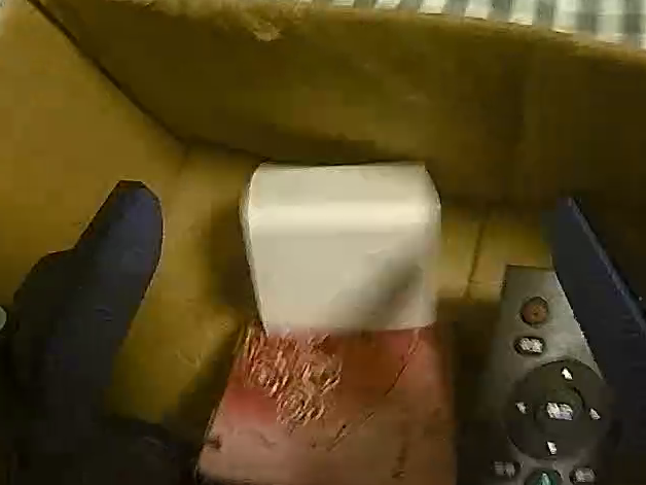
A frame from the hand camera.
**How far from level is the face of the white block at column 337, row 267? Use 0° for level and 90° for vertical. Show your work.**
Normal (right, down, forward): x=-0.09, y=0.55, z=-0.83
Up: x=-0.19, y=-0.38, z=-0.91
Result: 56°

